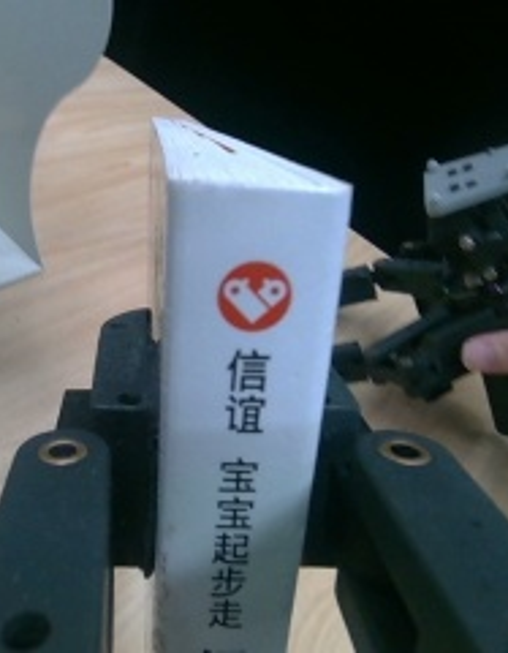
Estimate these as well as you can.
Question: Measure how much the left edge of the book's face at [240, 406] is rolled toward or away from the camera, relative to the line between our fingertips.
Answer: 1° away

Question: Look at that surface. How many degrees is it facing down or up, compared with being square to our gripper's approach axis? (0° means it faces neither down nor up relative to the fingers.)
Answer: 2° down

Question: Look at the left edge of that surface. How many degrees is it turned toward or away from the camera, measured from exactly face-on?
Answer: 9° toward

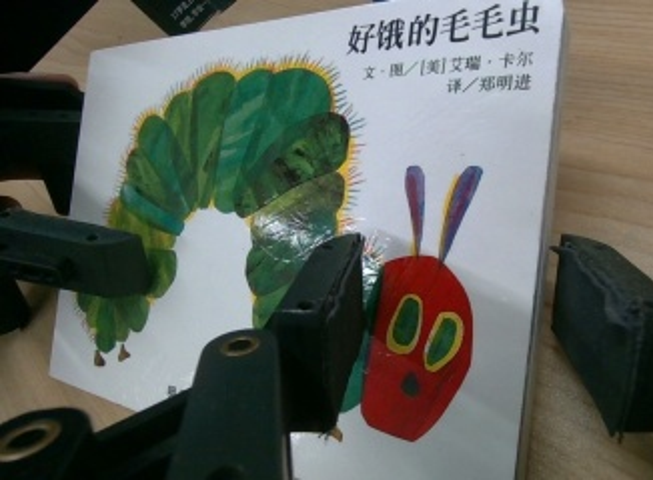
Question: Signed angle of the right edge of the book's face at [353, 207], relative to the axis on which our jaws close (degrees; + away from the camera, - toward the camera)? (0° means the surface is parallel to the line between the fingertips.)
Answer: -23

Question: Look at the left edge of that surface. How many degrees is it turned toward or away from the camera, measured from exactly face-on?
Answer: 32° away

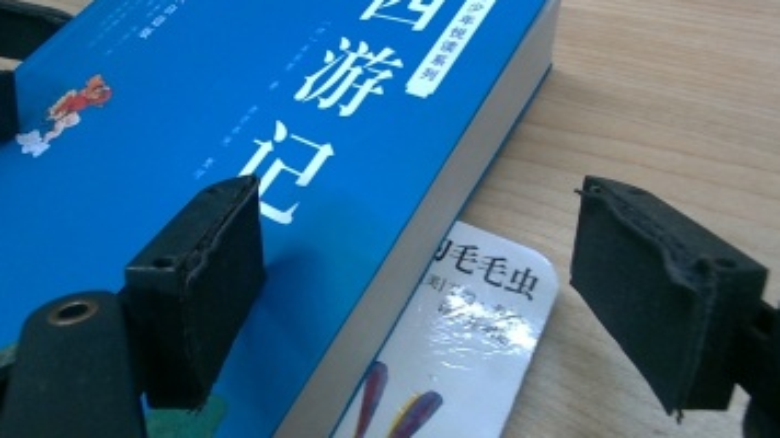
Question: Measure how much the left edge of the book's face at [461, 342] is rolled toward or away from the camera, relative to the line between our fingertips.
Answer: 14° away

